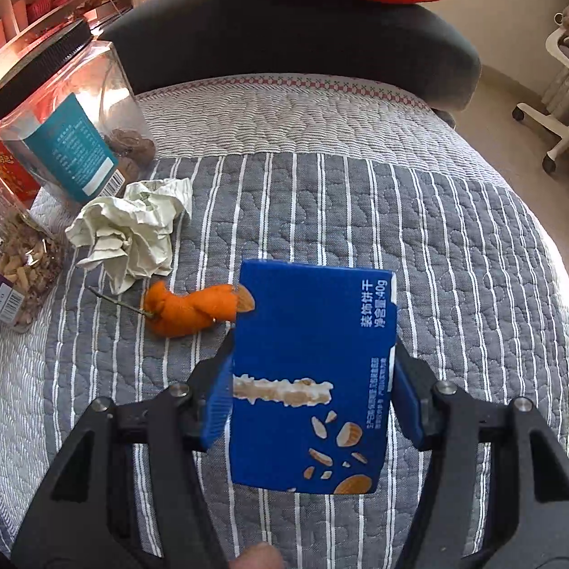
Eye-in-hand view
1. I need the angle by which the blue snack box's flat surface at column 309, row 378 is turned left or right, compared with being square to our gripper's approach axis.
Left by 4°.
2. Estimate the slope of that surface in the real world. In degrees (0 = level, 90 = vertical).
14°.
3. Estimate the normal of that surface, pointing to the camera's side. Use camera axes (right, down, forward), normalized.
[-0.14, -0.11, -0.98]
